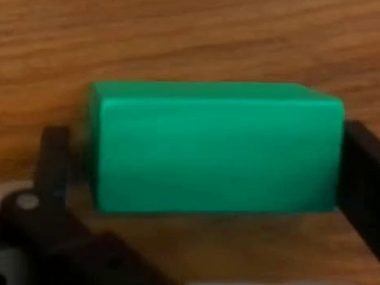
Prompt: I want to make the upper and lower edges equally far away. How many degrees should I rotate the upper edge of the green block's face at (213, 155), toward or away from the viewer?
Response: Turn it away from the viewer by 14 deg

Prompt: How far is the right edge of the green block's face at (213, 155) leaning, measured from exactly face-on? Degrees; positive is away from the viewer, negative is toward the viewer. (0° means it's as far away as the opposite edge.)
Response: 16

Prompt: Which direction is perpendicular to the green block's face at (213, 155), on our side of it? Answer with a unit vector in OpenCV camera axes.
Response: x=0.23, y=0.21, z=-0.95

